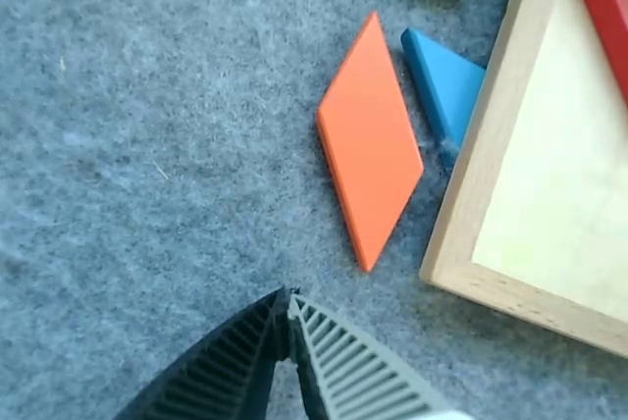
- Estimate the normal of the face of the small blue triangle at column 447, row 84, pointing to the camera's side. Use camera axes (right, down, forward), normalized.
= (0.17, -0.08, -0.98)
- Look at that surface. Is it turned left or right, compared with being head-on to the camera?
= Right.
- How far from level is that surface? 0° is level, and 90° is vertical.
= 4°.
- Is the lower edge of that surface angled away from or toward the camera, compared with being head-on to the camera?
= Toward.
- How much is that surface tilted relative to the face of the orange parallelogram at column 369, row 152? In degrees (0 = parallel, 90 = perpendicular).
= 4°.
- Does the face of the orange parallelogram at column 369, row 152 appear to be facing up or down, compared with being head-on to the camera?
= Up.
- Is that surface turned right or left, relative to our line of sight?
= Right.
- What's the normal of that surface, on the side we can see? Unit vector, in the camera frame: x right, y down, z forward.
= (0.11, -0.09, -0.99)
